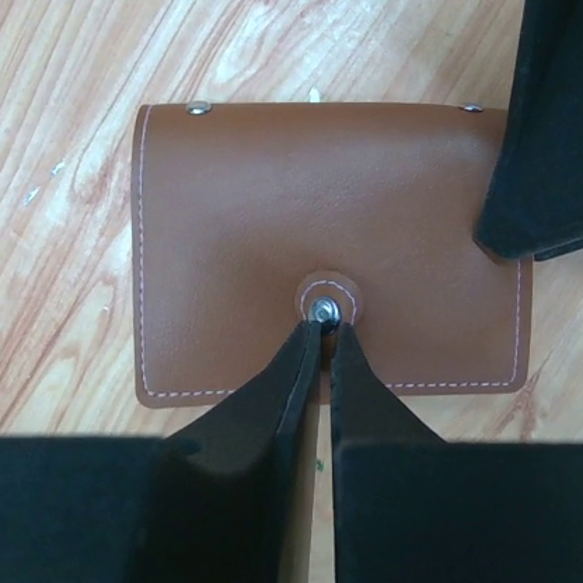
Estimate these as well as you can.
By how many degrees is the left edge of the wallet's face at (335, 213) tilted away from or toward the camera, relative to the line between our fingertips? 2° toward
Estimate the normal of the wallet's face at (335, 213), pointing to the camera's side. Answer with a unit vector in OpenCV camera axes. x=-0.06, y=0.11, z=-0.99
